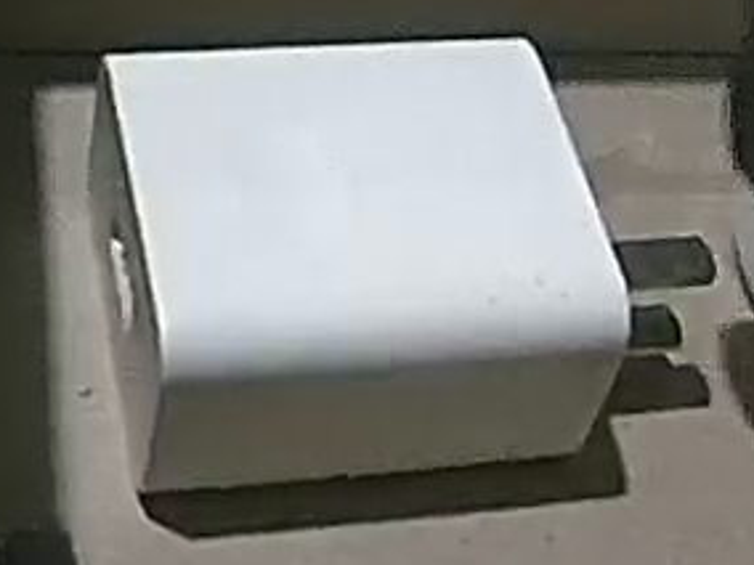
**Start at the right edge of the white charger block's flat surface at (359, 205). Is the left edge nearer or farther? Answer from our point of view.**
Nearer.

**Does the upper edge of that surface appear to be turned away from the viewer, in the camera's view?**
Yes.

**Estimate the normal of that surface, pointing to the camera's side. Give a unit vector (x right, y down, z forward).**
[0.18, -0.60, -0.78]

